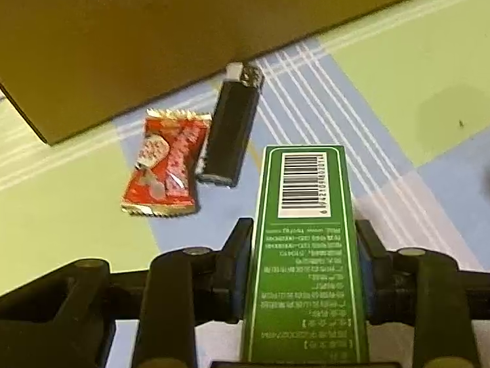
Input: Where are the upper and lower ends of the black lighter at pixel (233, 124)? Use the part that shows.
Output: (248, 62) and (218, 185)
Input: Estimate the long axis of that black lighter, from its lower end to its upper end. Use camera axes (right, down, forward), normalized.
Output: [0.19, -0.89, 0.41]
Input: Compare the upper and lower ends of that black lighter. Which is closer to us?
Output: the lower end
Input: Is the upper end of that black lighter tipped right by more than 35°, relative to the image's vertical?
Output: no
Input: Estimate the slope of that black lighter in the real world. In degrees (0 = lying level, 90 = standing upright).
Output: 1°
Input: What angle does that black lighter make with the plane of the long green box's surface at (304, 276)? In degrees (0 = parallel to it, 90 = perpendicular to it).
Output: 27°
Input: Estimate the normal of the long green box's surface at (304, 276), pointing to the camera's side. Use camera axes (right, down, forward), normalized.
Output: [-0.11, -0.81, -0.58]
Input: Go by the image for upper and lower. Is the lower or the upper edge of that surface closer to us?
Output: the lower edge
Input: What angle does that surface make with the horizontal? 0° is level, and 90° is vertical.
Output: 29°
